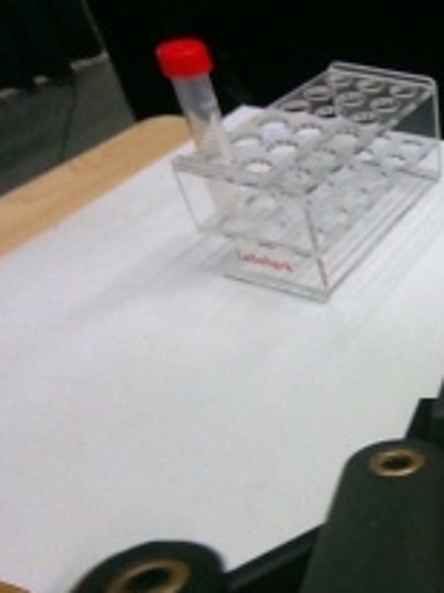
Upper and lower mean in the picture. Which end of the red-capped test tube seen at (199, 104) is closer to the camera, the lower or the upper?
the upper end

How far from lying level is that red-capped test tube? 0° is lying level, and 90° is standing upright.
85 deg

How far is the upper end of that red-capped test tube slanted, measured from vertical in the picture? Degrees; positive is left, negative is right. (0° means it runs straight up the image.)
19

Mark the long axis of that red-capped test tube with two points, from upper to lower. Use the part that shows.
(177, 40) and (219, 163)

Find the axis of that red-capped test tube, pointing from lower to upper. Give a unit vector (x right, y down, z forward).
[-0.26, -0.72, -0.64]

